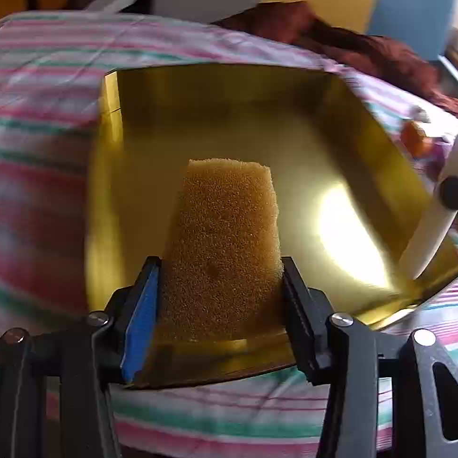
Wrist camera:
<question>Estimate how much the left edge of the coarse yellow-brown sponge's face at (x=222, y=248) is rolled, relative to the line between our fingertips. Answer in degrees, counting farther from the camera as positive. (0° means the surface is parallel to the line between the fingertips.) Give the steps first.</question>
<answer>Normal (right, down, forward): (0.04, -0.50, -0.87)
Line between the fingertips: (1.00, 0.00, 0.05)
Result: 0</answer>
